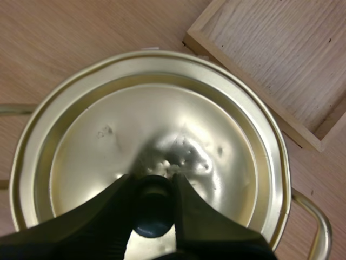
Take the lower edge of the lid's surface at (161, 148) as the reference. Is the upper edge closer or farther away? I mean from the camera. Closer
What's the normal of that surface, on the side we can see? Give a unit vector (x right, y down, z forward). [0.03, 0.11, -0.99]
